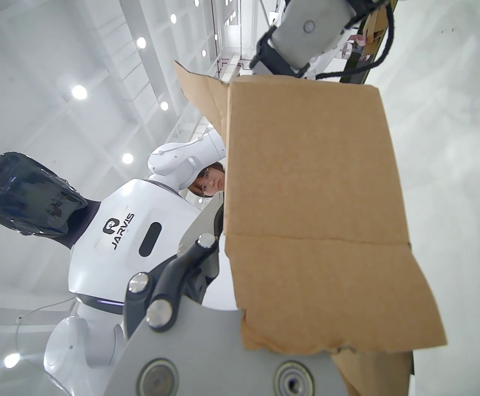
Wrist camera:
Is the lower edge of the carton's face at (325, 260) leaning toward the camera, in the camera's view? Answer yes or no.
yes
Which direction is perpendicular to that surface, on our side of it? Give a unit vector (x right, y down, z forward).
[0.03, -0.44, -0.90]
